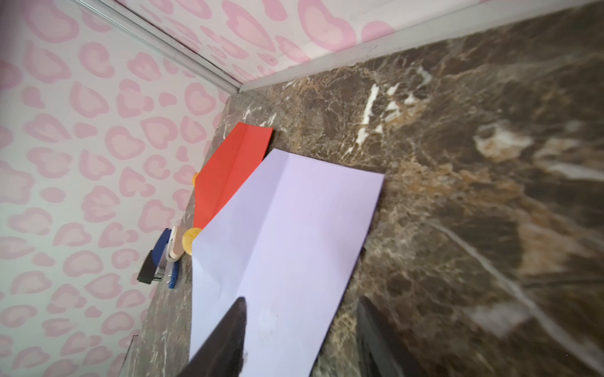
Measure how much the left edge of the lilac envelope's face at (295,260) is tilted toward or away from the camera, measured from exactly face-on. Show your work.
Normal (right, down, forward): [-0.75, -0.30, -0.58]
Result: Away by 51°.
